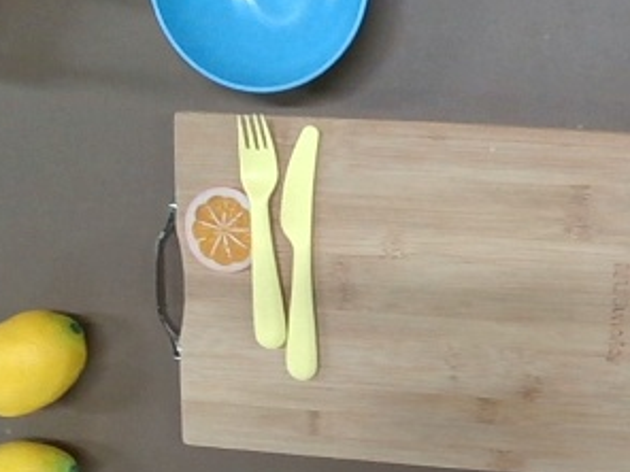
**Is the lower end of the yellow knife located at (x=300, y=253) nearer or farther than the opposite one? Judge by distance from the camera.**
farther

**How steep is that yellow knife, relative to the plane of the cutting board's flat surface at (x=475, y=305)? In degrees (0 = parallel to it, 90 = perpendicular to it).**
1 degree

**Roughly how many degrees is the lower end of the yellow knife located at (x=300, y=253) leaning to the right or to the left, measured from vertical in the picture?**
right by 1 degree

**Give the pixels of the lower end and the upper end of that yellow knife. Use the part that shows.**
(x=303, y=379) and (x=297, y=125)

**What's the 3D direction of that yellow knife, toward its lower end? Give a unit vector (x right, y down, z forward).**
[0.02, 0.99, 0.14]

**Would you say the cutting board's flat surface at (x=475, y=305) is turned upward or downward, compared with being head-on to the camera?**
down

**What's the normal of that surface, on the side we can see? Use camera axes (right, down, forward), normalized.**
[-0.26, 0.16, -0.95]

